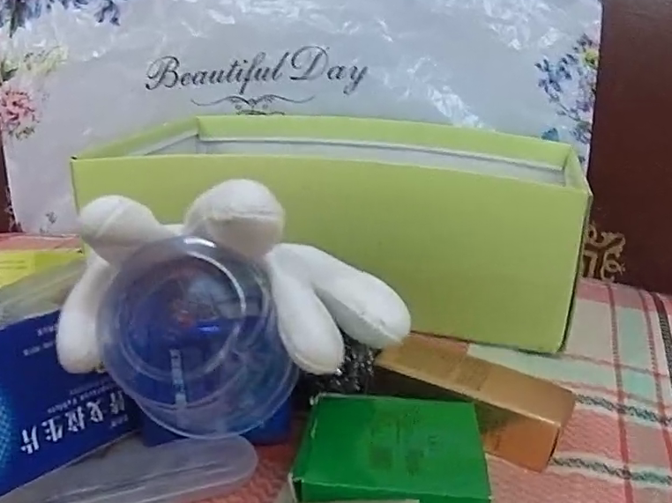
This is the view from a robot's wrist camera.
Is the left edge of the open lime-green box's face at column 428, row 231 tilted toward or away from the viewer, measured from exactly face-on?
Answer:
away from the viewer
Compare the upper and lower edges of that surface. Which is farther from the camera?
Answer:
the lower edge
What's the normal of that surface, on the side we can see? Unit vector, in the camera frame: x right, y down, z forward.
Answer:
(-0.28, 0.33, -0.90)
